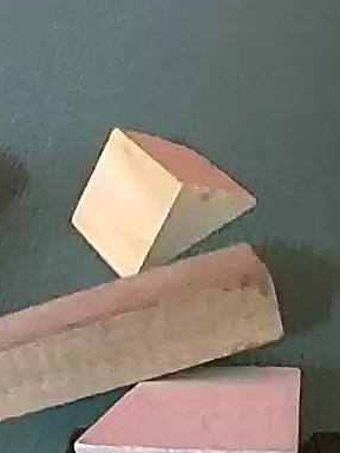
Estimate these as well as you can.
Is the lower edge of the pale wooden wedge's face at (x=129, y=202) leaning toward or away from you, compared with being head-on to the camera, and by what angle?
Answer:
8° toward
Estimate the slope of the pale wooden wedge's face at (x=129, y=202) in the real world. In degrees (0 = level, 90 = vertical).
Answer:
48°
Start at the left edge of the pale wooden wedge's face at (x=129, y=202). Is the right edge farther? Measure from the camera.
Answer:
no
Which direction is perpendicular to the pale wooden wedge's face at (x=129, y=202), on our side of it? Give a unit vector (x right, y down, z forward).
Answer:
[-0.71, -0.07, -0.70]
